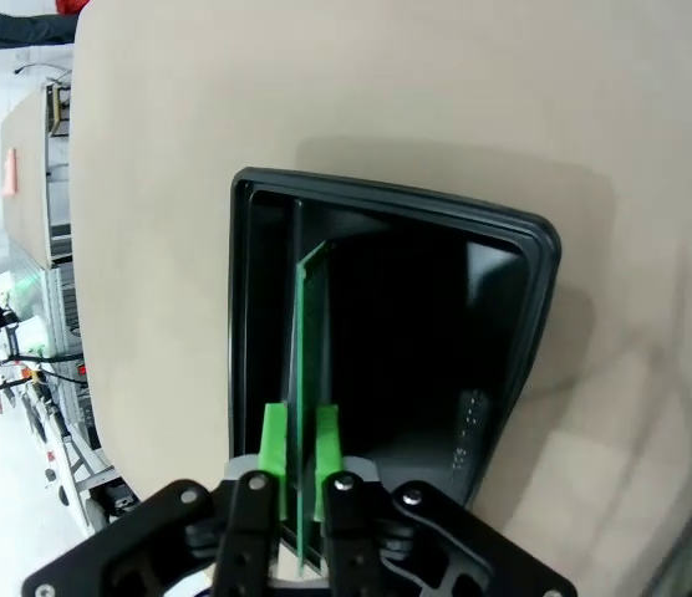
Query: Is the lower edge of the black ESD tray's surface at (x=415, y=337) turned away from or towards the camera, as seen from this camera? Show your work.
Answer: Normal (right, down, forward): [-0.65, 0.14, -0.74]
Result: away
